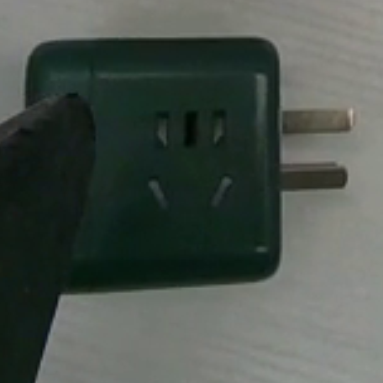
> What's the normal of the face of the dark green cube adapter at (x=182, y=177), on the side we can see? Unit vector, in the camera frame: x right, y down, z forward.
x=0.02, y=0.06, z=-1.00
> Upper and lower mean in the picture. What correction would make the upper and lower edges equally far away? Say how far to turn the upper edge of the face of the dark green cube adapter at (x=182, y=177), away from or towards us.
turn it away from us by 3°
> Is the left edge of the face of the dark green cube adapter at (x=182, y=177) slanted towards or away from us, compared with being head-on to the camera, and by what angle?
towards us by 1°
